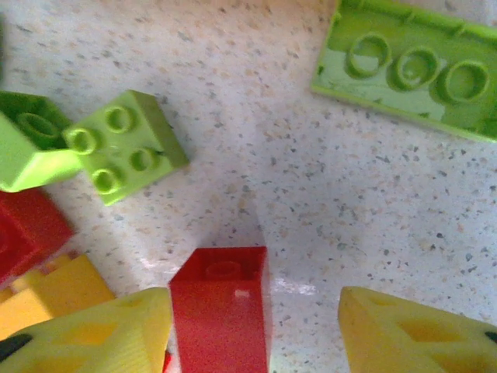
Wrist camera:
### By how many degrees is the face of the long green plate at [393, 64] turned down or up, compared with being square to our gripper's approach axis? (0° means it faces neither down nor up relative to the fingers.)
Up by 8 degrees.

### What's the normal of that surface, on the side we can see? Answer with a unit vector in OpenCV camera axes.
x=-0.15, y=0.30, z=-0.94

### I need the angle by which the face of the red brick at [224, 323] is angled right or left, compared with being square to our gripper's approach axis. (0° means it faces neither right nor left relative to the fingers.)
Left by 6 degrees.

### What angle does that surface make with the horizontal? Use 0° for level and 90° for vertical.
2 degrees.

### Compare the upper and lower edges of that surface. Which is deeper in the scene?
Lower.

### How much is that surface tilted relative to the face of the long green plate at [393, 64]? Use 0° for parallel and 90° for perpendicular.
9 degrees.

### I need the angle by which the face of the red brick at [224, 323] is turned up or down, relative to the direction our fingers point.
Up by 17 degrees.

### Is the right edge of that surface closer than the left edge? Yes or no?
Yes.

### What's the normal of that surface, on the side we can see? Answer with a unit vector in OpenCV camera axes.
x=-0.11, y=0.15, z=-0.98

